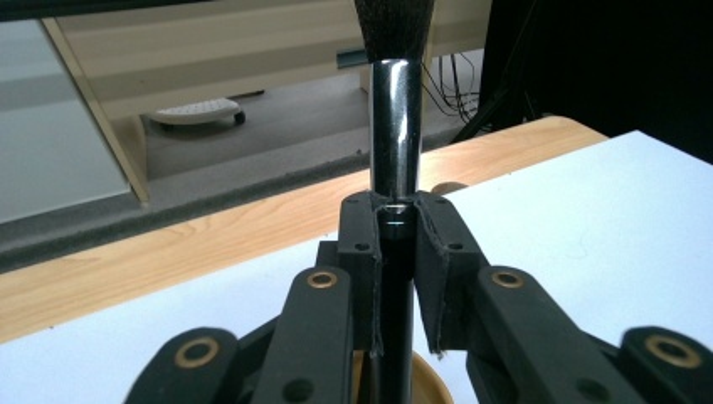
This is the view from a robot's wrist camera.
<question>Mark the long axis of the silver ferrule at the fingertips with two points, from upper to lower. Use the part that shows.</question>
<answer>column 396, row 59 and column 394, row 201</answer>
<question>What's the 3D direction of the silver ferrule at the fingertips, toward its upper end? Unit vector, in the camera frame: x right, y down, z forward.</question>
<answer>(0.00, -0.99, -0.14)</answer>
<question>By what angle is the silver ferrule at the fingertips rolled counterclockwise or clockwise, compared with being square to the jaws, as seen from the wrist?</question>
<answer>0 degrees</answer>
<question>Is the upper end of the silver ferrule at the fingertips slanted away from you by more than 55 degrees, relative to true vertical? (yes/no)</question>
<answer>no</answer>
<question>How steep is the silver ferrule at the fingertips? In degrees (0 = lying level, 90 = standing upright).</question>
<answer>59 degrees</answer>
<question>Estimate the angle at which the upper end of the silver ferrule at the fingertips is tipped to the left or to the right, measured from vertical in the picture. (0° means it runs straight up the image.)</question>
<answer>right by 1 degree</answer>
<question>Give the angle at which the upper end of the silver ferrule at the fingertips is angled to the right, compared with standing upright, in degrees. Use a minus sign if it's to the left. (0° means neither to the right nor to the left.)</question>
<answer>-2</answer>
